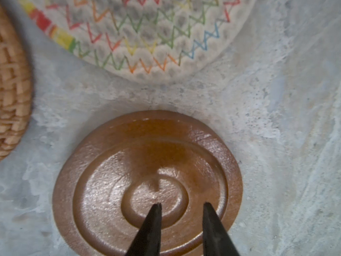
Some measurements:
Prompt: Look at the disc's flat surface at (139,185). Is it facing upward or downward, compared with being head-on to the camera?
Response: Down.

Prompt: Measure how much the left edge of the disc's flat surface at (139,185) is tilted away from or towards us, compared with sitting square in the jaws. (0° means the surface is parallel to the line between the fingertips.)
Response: 10° towards.

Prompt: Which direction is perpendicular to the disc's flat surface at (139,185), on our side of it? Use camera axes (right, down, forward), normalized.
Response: x=0.11, y=0.40, z=-0.91

